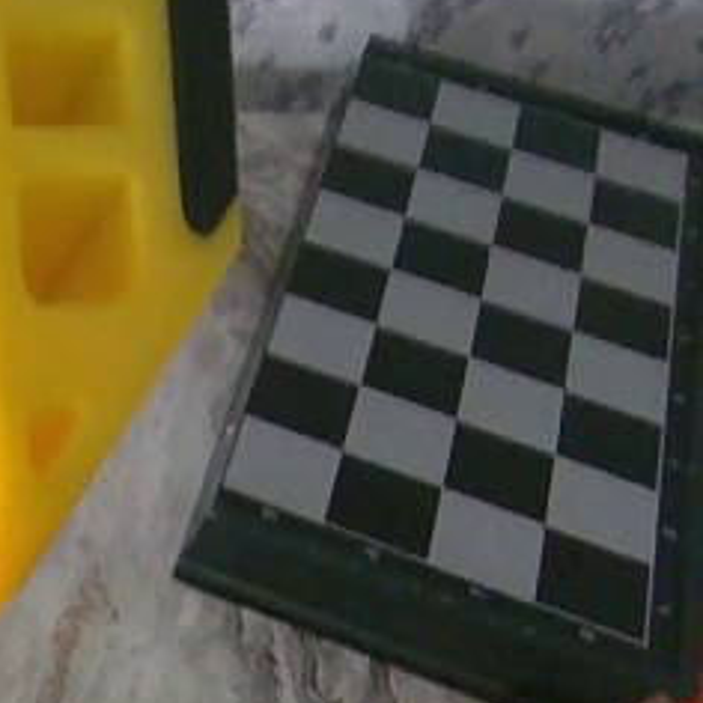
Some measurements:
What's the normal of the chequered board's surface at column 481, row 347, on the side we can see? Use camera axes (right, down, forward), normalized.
x=0.41, y=-0.69, z=-0.59

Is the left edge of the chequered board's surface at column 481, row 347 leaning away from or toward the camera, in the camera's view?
Toward.

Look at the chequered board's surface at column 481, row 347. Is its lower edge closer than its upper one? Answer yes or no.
Yes.

